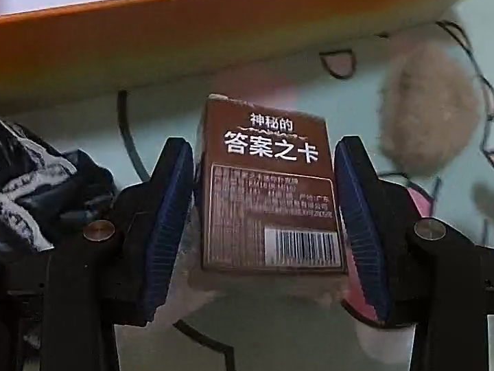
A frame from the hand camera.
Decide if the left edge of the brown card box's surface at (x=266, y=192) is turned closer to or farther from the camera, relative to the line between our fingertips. Closer to the camera.
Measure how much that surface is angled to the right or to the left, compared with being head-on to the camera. To the right by 17°.
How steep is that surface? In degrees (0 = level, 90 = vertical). 15°.
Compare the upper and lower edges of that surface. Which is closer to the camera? The lower edge.
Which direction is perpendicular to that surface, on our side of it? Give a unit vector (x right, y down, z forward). x=0.23, y=-0.40, z=-0.89
